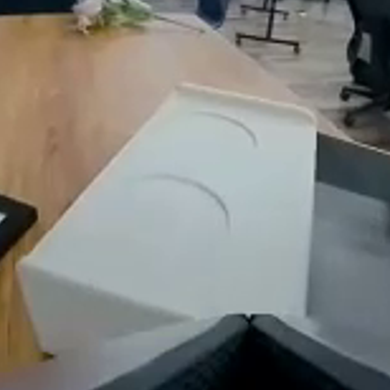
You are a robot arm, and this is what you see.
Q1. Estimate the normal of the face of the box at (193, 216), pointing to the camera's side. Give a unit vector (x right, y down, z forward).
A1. x=0.08, y=-0.77, z=-0.64

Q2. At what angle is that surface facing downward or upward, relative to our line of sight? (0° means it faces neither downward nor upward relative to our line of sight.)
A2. 47 deg up.

